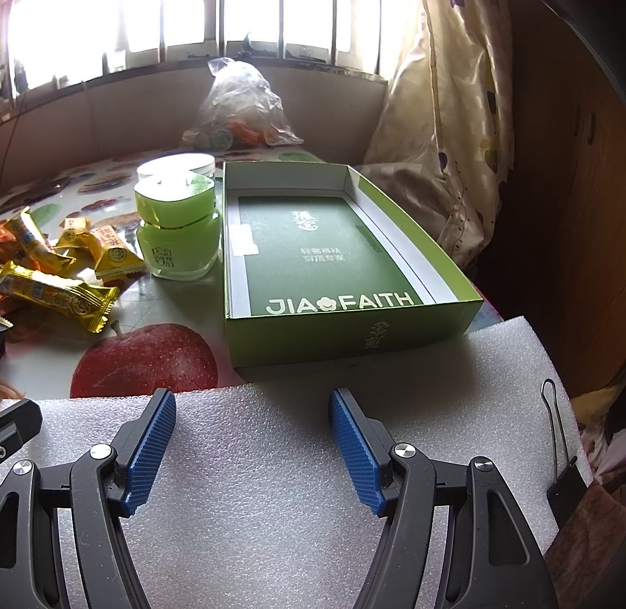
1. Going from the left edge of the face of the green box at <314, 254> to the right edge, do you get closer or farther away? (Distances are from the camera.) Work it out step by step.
Normal (right, down, forward): (0.14, -0.73, -0.67)
Result: farther away
